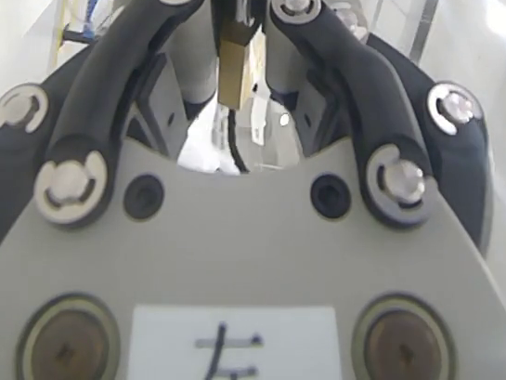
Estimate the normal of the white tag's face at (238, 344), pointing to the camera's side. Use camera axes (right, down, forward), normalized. x=-0.01, y=-0.37, z=-0.93
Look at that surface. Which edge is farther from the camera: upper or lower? The upper edge.
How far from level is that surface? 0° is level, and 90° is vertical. 74°.
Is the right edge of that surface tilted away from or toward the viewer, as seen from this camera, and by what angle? 2° toward the viewer.
